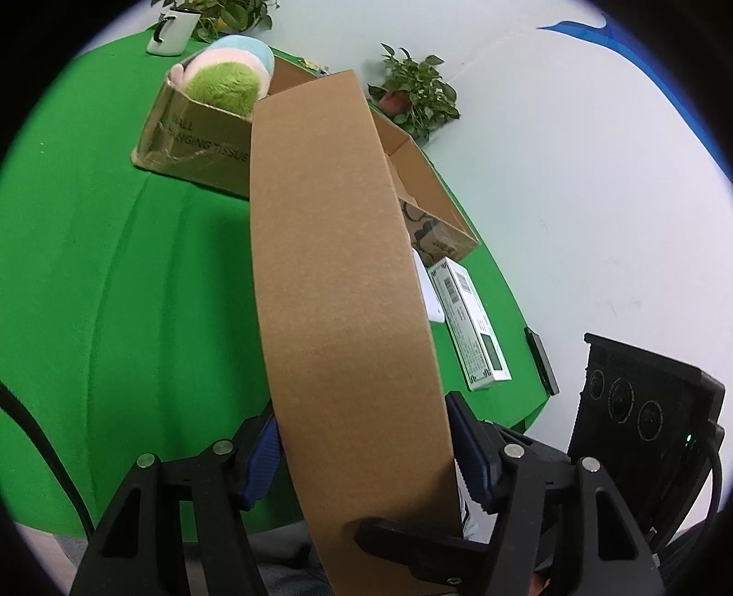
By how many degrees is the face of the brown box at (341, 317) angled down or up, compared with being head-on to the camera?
up by 4 degrees
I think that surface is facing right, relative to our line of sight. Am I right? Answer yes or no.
no
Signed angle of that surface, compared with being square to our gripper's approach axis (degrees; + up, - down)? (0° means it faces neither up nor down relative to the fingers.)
20
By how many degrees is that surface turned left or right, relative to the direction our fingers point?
left by 8 degrees
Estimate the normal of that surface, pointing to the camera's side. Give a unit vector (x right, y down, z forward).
[-0.13, -0.14, -0.98]
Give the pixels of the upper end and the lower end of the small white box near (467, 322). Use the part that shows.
(443, 258) and (488, 388)
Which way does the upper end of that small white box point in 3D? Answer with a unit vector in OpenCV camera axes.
[-0.18, -0.85, 0.49]
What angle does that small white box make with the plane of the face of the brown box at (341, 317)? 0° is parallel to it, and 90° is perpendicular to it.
20 degrees
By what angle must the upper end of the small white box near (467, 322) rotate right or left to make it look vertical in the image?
turn it right by 19 degrees
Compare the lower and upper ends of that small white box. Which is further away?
upper
